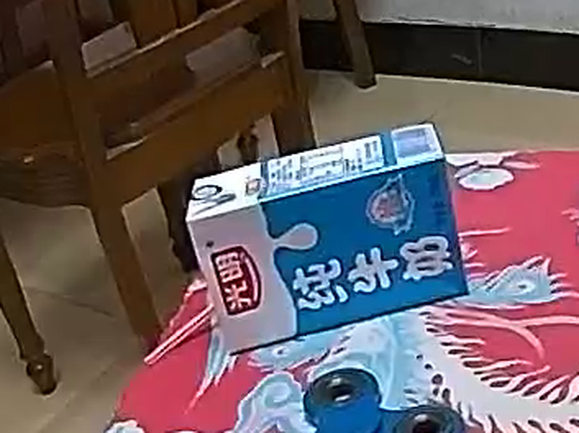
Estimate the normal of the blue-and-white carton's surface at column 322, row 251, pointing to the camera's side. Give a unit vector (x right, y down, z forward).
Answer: x=0.00, y=0.42, z=-0.91
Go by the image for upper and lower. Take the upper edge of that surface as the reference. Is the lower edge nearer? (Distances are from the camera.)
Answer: Nope.
